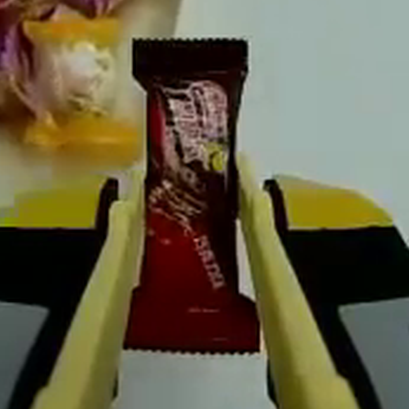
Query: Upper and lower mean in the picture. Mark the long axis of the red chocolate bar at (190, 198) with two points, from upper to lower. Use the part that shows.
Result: (190, 38) and (190, 355)
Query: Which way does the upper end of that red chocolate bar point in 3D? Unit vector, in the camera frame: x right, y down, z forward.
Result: (-0.01, -0.98, 0.22)
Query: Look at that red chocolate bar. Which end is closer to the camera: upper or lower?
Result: The lower end
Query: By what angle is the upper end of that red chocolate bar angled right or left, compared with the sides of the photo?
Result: 0°
